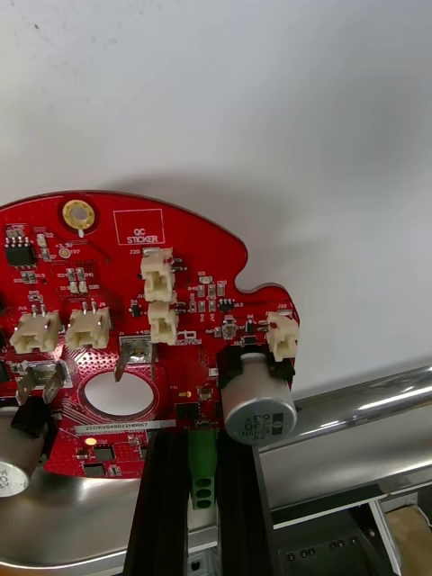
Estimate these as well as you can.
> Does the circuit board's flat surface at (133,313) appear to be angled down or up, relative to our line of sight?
Down.
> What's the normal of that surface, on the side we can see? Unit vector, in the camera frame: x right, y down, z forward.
(0.10, 0.45, -0.89)
